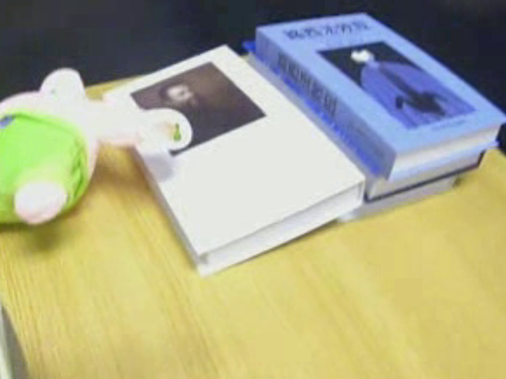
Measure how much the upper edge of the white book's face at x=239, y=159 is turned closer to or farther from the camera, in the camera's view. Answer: 44 degrees farther
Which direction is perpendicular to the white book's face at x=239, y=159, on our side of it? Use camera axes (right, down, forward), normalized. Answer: (-0.07, -0.65, -0.76)
